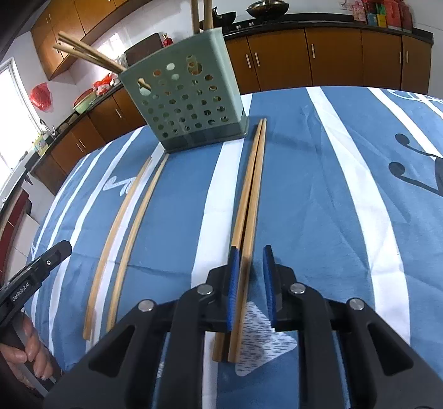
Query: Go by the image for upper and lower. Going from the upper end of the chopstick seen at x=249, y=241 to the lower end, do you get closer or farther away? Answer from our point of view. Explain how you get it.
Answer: Ends: lower x=232, y=362; upper x=264, y=118
Axis, upper to lower (right, down, forward): [-0.20, 0.82, -0.54]
Result: closer
